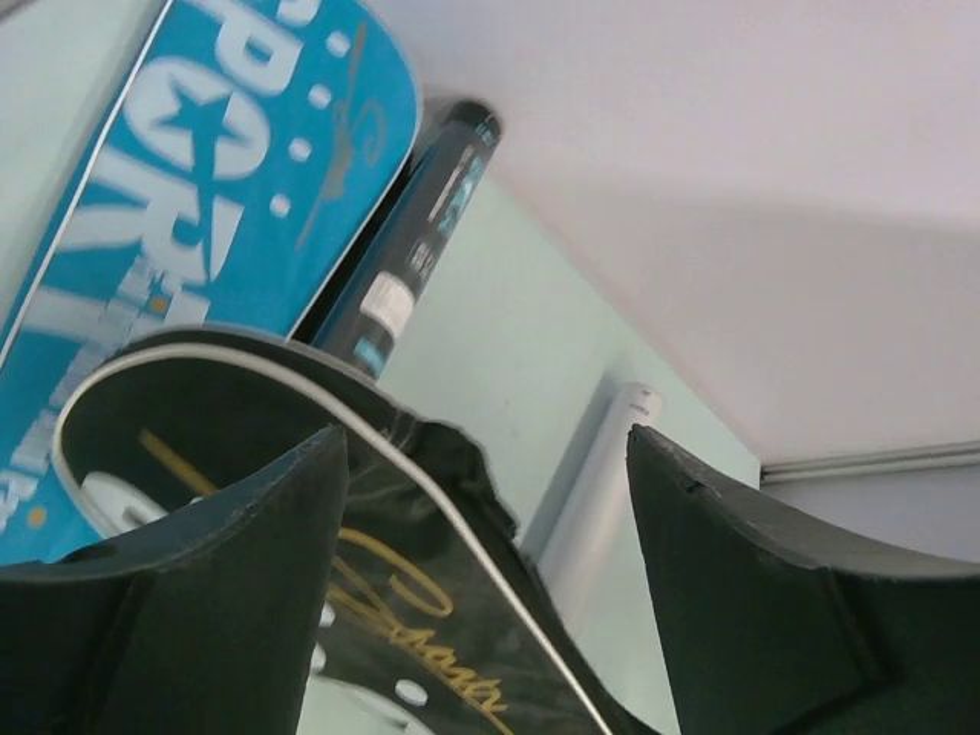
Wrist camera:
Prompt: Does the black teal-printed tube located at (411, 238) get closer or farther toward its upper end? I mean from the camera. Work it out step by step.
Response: Ends: upper (484, 107); lower (342, 362)
Axis, lower to upper (right, down, forward): (0.30, -0.79, 0.54)
Result: farther

